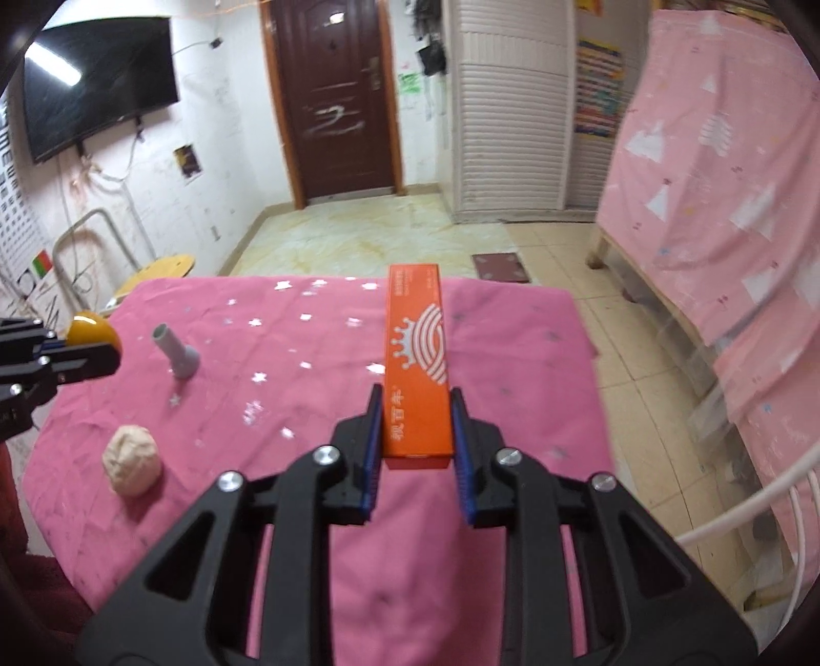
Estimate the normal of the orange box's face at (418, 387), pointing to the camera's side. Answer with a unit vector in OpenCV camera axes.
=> [-0.02, -0.58, -0.81]
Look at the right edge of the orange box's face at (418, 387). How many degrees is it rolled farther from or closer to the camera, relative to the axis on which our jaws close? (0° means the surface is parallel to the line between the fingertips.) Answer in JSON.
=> {"direction": "closer", "degrees": 1}
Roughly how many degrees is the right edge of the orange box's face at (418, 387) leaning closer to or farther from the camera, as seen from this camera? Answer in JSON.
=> {"direction": "none", "degrees": 0}
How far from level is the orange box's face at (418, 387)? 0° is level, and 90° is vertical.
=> 9°
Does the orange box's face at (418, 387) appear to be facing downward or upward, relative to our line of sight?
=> up
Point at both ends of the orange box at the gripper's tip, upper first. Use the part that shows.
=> (414, 264) and (419, 468)
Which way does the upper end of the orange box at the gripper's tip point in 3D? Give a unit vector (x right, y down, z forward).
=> [-0.01, -0.81, 0.58]
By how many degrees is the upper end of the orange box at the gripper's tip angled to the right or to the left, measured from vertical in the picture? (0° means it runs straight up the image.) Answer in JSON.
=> {"direction": "left", "degrees": 1}
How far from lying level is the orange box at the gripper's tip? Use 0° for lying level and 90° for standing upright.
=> 8°
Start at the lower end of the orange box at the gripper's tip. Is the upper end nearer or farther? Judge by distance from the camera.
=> farther
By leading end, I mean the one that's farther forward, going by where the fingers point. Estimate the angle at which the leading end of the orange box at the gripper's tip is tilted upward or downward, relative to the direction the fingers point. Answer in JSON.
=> {"direction": "up", "degrees": 38}
